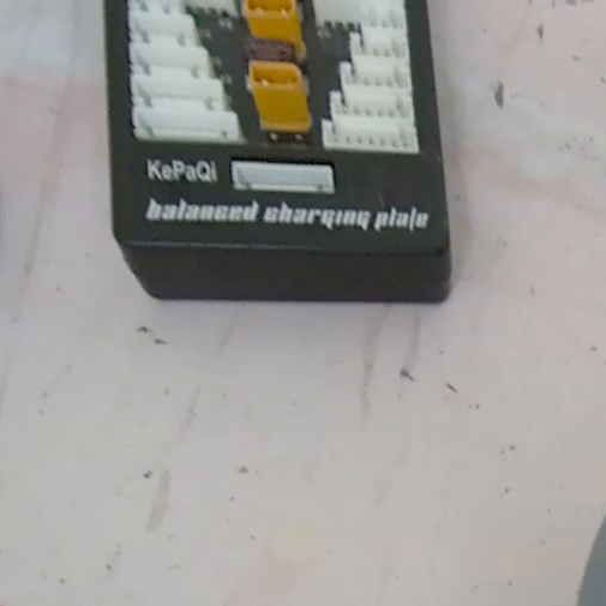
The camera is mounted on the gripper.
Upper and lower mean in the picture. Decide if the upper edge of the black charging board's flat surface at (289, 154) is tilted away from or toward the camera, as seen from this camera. Away.
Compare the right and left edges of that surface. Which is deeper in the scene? Left.
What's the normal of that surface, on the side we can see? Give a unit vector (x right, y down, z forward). x=-0.14, y=-0.57, z=-0.81
